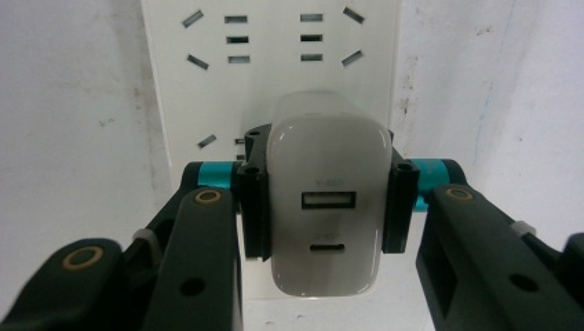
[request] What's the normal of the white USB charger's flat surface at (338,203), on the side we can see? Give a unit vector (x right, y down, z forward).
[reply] x=0.00, y=0.31, z=-0.95
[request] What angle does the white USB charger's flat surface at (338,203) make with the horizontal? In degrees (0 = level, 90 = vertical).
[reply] 2 deg
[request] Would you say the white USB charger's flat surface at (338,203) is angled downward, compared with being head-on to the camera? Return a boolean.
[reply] True
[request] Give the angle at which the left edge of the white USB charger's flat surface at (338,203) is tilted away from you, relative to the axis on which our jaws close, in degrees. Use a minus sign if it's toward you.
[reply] 0
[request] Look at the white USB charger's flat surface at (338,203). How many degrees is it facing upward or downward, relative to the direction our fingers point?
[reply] 0 deg
